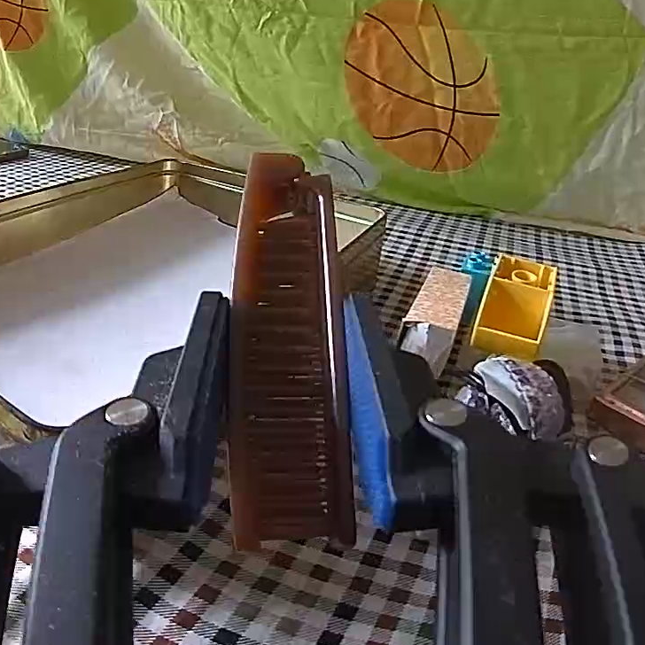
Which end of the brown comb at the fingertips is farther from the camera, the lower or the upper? Upper
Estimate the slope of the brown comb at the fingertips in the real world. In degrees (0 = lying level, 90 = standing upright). 36 degrees
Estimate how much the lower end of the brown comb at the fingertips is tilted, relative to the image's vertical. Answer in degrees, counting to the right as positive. 2
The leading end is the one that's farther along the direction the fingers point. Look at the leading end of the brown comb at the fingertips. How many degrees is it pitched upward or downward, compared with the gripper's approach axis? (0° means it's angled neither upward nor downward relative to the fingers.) 36 degrees up
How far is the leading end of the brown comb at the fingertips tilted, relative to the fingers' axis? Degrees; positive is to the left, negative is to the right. 2
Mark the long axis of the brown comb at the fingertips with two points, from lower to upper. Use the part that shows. (295,549) and (282,152)
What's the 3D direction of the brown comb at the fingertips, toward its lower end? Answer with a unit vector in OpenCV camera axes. (0.06, 0.92, -0.39)
